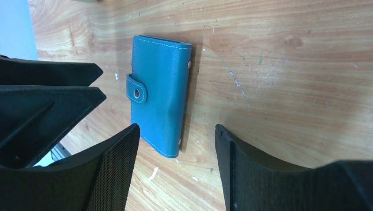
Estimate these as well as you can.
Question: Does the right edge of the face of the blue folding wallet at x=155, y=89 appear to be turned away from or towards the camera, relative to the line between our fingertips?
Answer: Towards the camera

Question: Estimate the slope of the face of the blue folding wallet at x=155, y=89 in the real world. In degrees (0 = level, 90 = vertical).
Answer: 1 deg

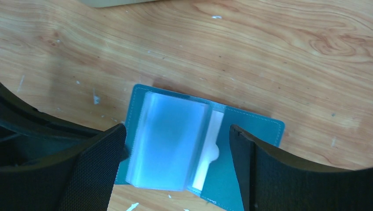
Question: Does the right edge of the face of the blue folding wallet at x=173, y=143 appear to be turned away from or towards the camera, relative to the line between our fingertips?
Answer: Away from the camera

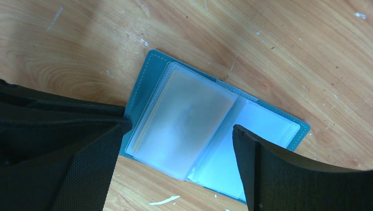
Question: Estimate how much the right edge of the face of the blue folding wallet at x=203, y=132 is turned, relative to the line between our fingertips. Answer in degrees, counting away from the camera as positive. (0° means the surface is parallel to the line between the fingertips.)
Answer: 2

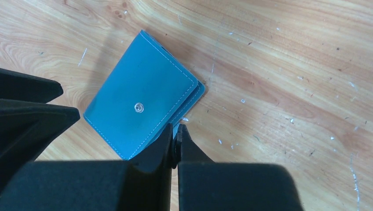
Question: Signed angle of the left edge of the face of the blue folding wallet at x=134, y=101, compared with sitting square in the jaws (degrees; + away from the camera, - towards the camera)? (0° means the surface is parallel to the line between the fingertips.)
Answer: 19

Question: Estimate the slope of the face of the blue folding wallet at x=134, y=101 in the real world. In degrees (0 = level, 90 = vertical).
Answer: 2 deg

